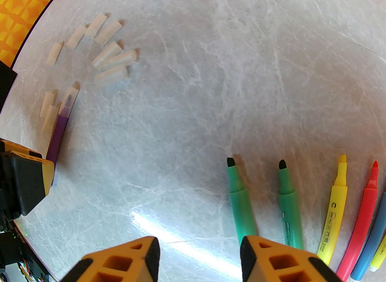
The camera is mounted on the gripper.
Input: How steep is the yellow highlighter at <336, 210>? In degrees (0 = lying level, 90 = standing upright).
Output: 2 degrees
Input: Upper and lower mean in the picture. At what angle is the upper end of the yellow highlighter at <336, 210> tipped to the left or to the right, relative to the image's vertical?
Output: 12 degrees right
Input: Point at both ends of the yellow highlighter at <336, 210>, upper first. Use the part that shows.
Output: <343, 154> and <320, 264>
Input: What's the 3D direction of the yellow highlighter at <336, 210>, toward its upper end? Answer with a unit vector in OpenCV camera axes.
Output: (0.15, -0.98, 0.12)
